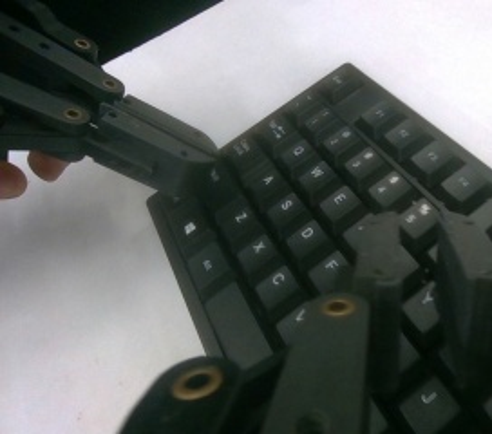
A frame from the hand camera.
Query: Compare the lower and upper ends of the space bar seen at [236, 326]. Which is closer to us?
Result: Lower.
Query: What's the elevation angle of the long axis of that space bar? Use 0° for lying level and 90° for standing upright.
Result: 0°.
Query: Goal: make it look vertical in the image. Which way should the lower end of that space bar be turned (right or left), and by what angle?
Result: Turn it 26° left.
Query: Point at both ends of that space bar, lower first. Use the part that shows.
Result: [254, 364] and [218, 289]
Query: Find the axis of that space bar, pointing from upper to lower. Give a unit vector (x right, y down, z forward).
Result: x=0.36, y=0.62, z=-0.69
